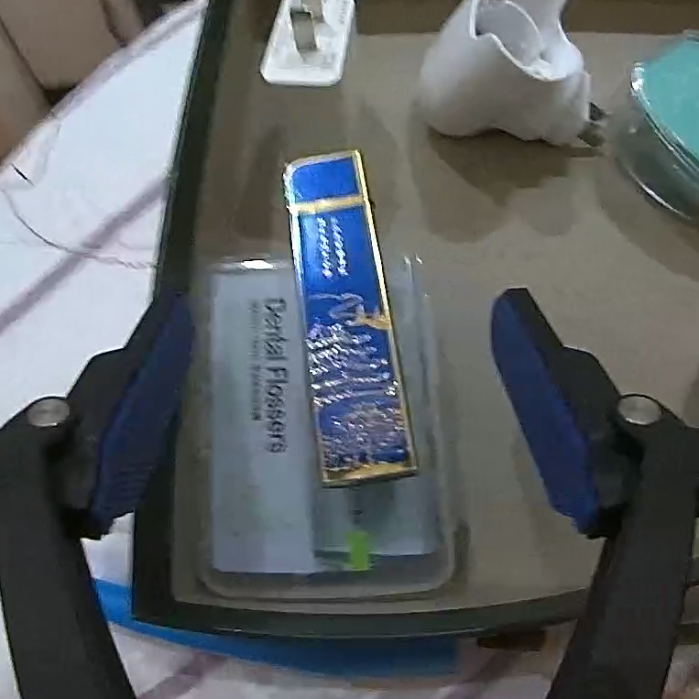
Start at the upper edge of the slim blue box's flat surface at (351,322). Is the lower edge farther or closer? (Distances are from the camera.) closer
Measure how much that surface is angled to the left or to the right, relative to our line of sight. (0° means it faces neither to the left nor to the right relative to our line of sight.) 3 degrees left
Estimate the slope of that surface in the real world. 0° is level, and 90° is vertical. 2 degrees
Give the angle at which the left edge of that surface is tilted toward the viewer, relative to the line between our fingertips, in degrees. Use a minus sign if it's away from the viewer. -5
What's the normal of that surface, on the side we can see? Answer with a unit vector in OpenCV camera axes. (-0.06, -0.25, -0.97)
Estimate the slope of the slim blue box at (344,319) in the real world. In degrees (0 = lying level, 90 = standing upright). 2 degrees
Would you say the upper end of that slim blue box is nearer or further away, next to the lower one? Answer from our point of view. further away
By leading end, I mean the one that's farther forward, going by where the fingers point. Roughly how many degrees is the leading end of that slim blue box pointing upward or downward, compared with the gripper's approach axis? 40 degrees up
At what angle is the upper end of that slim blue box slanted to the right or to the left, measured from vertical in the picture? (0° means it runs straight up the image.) 9 degrees left
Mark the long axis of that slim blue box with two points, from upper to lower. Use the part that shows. (319,154) and (369,482)
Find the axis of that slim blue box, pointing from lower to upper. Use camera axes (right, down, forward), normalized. (-0.14, -0.96, 0.25)
